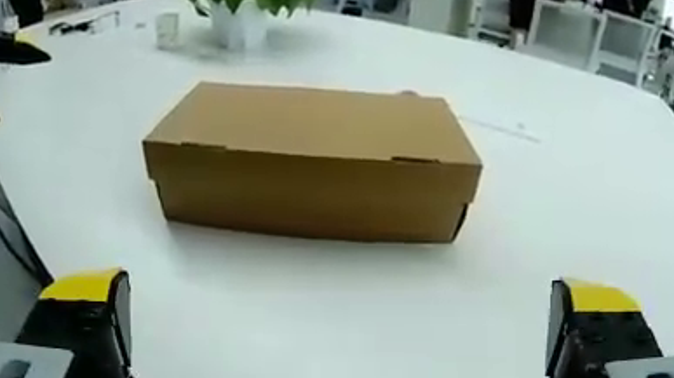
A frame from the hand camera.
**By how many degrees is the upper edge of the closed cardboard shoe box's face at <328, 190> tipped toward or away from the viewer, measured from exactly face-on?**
toward by 39 degrees

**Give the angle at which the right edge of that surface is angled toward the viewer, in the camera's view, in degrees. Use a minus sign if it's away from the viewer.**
4

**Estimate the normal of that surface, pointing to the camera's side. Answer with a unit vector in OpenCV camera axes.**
x=-0.03, y=0.63, z=-0.78

